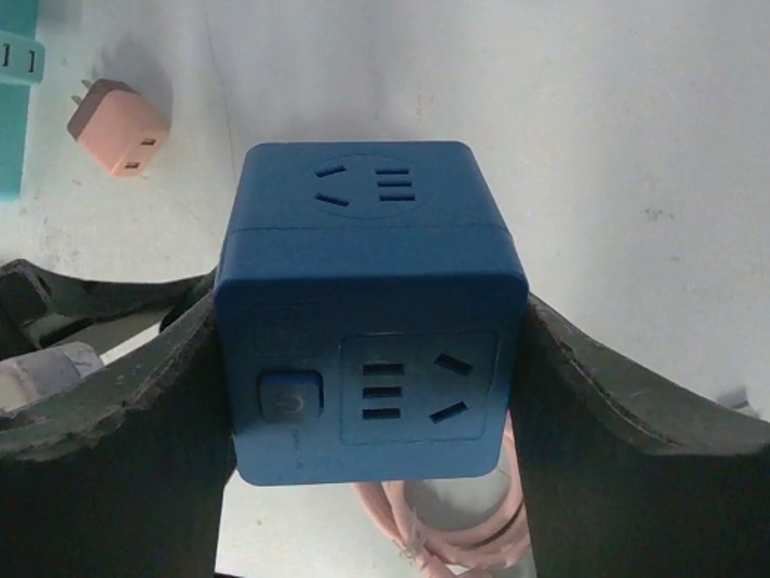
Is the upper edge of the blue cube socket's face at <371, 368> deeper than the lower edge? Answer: no
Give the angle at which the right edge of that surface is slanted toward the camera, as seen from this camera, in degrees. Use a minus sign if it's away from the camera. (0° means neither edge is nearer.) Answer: -4
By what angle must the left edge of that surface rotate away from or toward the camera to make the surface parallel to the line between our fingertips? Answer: turn it 4° away from the camera
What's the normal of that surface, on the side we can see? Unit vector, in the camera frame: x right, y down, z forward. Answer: (0.07, 0.57, -0.82)
